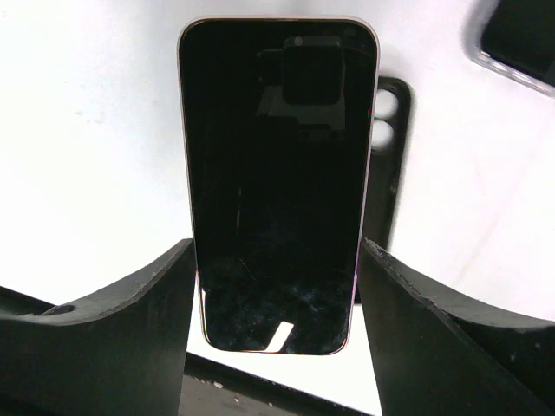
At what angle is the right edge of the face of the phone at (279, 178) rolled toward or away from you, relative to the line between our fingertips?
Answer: Toward me by 2 degrees
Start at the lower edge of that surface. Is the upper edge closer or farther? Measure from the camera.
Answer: Closer
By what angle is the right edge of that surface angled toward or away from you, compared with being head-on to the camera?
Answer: Toward me by 2 degrees
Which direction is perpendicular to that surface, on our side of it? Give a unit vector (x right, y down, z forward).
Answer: (-0.05, 0.36, -0.93)
